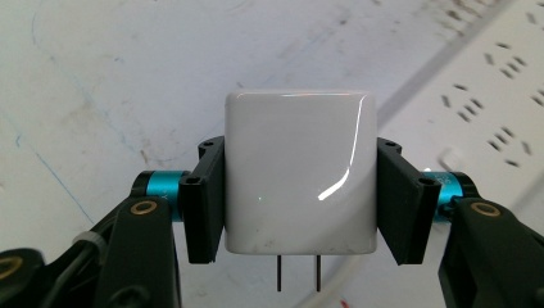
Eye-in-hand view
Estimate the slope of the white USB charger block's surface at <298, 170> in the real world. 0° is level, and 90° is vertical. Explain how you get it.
Normal (right, down, forward): (0.01, 0.03, -1.00)
Up: (0.00, -0.16, -0.99)
Result: 11 deg
